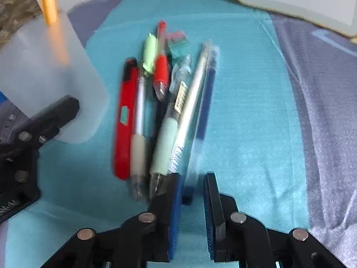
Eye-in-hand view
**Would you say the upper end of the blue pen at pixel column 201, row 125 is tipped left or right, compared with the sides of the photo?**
right

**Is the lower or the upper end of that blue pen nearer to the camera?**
lower

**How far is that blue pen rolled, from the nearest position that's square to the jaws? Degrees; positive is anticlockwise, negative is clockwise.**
-14

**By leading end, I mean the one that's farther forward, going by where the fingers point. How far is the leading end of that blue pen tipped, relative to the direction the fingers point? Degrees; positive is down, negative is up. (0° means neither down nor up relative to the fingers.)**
-47

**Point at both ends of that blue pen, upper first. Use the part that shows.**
column 215, row 46 and column 186, row 204

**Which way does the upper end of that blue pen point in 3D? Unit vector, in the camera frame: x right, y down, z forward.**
[0.21, -0.88, 0.43]

